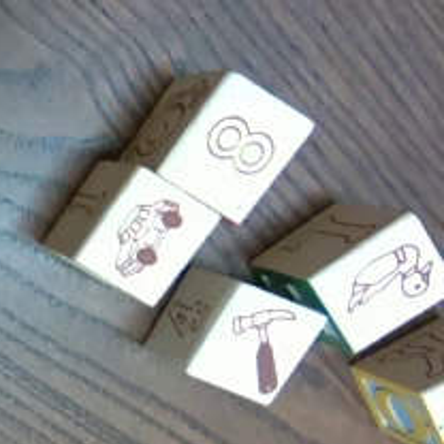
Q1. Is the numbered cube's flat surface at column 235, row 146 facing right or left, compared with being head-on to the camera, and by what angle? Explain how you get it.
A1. Normal (right, down, forward): (0.50, 0.15, -0.85)
Result: 31° right

